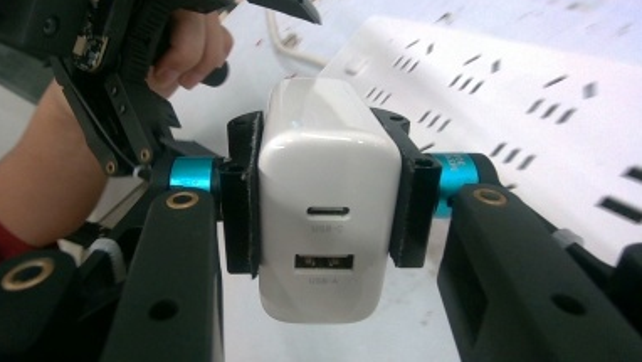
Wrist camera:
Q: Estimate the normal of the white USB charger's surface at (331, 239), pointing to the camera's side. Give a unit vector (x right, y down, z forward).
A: x=0.08, y=0.42, z=-0.90
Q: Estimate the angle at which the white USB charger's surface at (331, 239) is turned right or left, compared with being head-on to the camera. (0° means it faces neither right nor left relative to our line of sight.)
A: 7 deg right
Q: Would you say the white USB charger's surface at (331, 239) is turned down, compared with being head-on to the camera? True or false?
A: True
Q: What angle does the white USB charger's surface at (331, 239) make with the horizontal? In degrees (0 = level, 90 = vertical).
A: 63 deg
